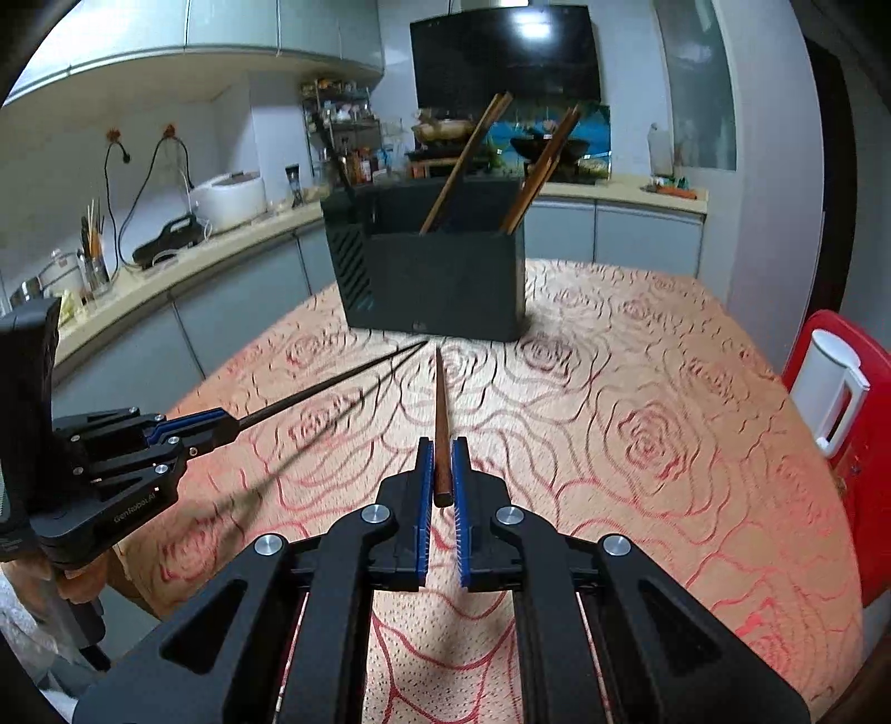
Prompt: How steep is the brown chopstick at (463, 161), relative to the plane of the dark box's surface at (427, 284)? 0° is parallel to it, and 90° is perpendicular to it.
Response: 3°

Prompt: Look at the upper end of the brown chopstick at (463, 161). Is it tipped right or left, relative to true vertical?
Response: Right

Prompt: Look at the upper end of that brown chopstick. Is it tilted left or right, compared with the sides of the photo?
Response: Right

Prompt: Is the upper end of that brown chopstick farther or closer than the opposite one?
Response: Closer

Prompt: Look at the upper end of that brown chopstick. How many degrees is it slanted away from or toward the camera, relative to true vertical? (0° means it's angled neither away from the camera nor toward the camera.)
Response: Toward the camera by 10°

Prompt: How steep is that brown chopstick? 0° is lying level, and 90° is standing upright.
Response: 56°

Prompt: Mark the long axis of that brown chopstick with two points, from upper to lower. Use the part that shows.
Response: (507, 91) and (422, 234)

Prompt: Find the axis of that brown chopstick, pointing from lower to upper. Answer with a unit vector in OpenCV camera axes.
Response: x=0.46, y=-0.64, z=-0.61

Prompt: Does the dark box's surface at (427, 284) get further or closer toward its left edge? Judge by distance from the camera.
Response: Further

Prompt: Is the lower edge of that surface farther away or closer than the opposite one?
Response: Farther away

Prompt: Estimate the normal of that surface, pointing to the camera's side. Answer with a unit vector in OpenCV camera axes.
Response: x=-0.35, y=0.56, z=-0.75

